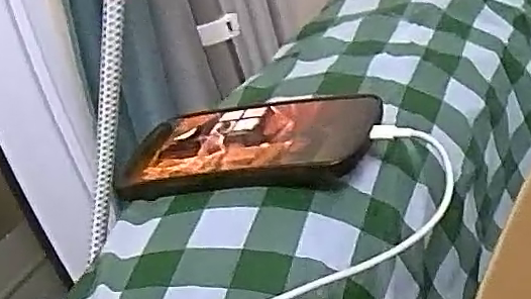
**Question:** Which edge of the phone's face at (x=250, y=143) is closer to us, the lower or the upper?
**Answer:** The lower edge

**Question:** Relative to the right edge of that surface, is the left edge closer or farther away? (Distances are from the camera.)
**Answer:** Farther away

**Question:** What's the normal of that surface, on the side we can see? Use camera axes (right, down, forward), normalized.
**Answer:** x=-0.26, y=-0.84, z=-0.48

